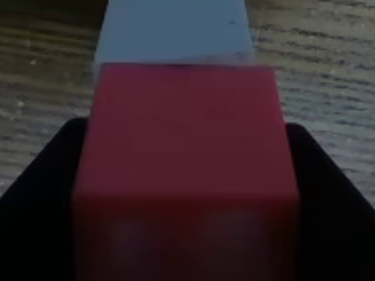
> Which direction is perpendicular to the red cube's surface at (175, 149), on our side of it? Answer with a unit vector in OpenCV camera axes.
[-0.01, -0.70, -0.71]
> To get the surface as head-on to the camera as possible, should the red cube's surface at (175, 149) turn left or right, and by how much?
turn it right by 2 deg
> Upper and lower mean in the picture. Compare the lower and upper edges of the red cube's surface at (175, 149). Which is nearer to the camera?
lower
